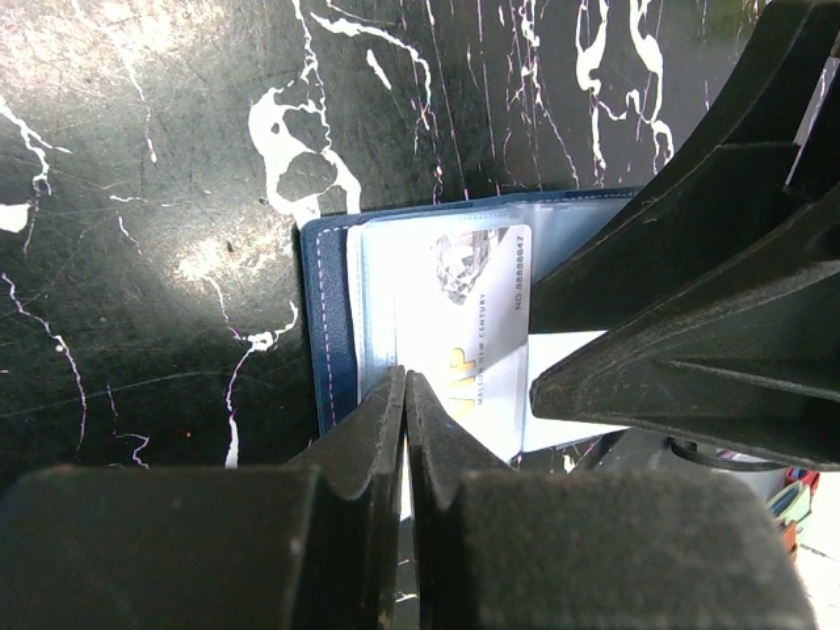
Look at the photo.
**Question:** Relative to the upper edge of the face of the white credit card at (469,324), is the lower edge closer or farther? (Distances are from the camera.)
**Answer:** farther

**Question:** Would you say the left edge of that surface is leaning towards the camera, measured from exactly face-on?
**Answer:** yes

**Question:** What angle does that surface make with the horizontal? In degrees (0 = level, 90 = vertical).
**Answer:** 6°

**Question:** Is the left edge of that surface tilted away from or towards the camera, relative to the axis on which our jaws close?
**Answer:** towards the camera

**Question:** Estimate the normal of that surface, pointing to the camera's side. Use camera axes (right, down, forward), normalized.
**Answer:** (0.57, 0.24, -0.78)

